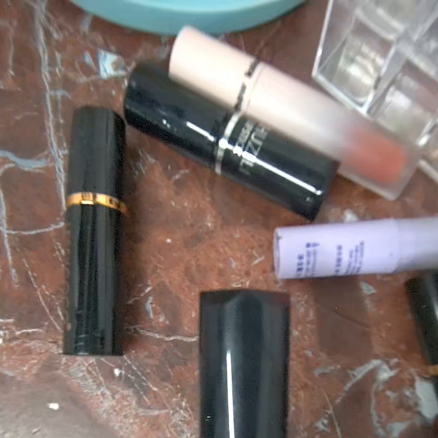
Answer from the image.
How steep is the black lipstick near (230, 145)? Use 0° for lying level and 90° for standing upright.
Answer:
2°.
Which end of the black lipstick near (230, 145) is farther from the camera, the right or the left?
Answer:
Left.
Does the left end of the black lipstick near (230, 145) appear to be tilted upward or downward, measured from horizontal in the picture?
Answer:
Up.
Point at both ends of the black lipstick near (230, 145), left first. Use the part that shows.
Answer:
(125, 90) and (325, 196)
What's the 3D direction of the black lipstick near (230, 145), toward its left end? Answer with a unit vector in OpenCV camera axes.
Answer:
(-0.88, -0.42, 0.23)
